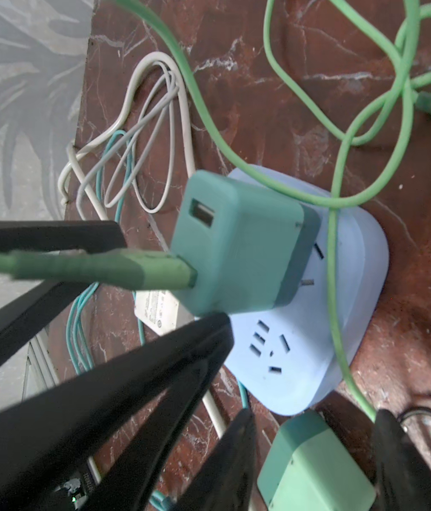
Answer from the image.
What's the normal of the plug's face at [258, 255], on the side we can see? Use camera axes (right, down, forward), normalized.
(0.51, 0.42, -0.75)
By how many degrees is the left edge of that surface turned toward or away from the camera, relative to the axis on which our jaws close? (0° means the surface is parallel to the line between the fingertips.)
Toward by 45 deg
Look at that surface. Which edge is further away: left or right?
Right
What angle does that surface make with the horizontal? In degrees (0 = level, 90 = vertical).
88 deg
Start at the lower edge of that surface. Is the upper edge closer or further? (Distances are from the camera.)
Closer
